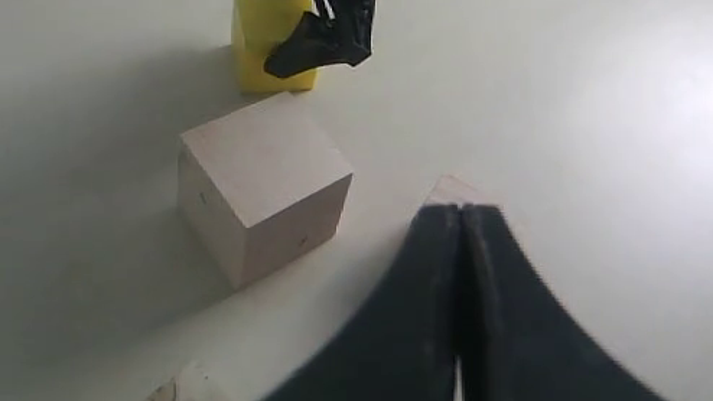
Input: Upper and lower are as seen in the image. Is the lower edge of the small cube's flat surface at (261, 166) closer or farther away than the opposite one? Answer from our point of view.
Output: Closer.
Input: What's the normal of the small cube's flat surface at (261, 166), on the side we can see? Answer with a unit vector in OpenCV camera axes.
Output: [0.17, -0.55, -0.82]
